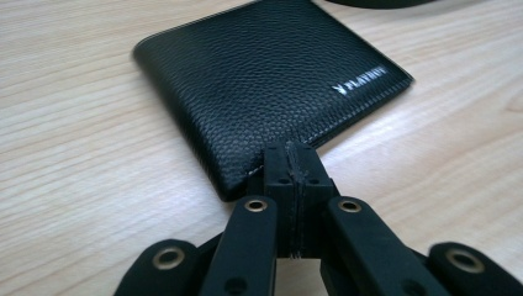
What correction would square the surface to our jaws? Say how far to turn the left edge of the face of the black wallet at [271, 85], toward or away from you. Turn it away from me by 2°
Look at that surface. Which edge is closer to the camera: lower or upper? Lower
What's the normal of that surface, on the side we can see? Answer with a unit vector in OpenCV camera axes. x=0.04, y=-0.49, z=-0.87
